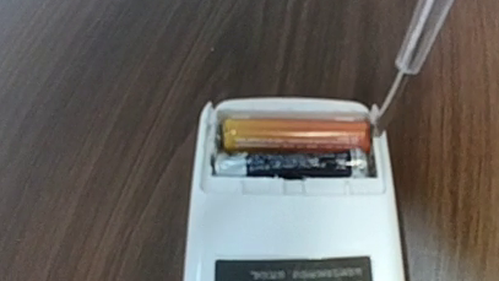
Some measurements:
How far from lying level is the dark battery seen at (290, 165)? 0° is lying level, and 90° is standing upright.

19 deg

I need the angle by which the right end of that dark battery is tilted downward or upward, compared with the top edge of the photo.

0 deg

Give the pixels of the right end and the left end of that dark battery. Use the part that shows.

(367, 165) and (213, 164)

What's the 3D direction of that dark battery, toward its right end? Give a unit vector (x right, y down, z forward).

[1.00, 0.01, -0.08]

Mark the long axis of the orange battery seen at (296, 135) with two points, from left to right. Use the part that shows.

(222, 135) and (369, 136)

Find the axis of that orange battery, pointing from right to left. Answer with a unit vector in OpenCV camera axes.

[-1.00, -0.01, 0.09]

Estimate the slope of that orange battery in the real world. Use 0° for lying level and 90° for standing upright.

19 deg

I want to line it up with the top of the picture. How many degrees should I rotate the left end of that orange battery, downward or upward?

0 deg

